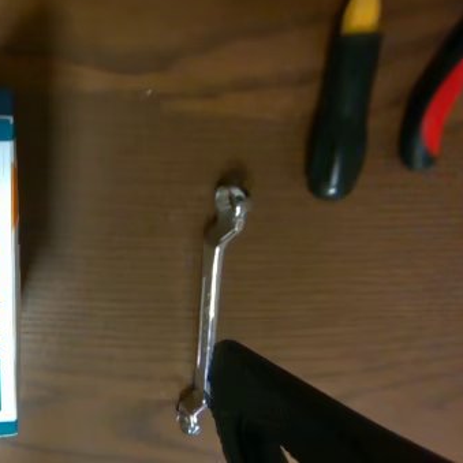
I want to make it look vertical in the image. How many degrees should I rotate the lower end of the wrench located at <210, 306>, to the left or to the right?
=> turn it 8° right
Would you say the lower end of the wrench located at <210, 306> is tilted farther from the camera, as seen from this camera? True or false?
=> true
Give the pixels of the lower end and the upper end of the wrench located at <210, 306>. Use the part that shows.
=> <191, 435> and <227, 185>
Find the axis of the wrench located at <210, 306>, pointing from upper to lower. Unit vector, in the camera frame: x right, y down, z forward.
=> [-0.13, 0.90, 0.41]
